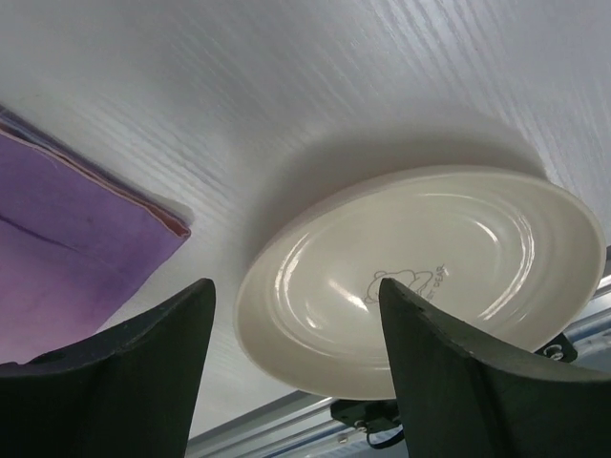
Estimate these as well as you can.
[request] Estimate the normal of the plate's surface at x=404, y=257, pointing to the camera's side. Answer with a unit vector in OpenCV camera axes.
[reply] [0.04, 0.65, -0.76]
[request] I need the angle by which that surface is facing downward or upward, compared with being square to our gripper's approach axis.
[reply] Up by 9°
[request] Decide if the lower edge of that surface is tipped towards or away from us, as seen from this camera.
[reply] Away
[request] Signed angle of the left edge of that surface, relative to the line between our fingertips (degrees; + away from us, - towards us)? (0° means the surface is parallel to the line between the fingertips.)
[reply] -2
